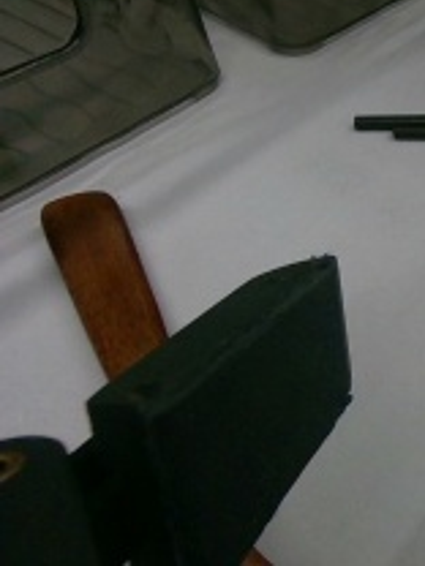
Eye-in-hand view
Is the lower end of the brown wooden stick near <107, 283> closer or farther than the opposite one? closer
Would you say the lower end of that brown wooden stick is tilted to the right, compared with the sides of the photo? yes
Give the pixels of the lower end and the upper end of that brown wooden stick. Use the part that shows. <141, 368> and <72, 194>
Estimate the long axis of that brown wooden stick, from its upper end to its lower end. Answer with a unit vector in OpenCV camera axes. (0.31, 0.69, -0.65)
